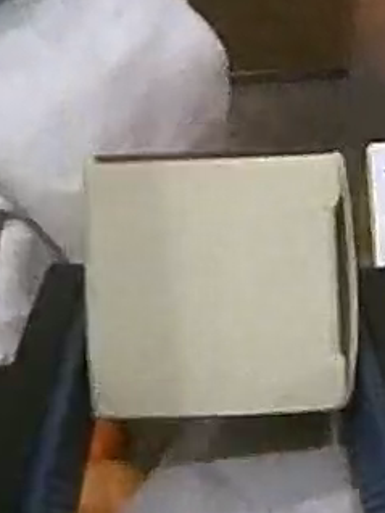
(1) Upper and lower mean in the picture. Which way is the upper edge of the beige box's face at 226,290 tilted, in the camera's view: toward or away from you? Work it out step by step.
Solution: Normal (right, down, forward): (-0.05, -0.18, -0.98)
Result: Away
